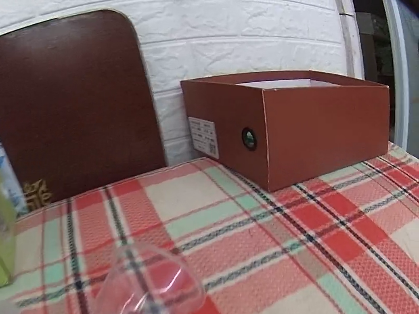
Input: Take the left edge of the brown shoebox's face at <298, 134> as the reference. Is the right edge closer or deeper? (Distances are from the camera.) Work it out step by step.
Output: Normal (right, down, forward): x=0.49, y=0.30, z=-0.82
Result: Deeper
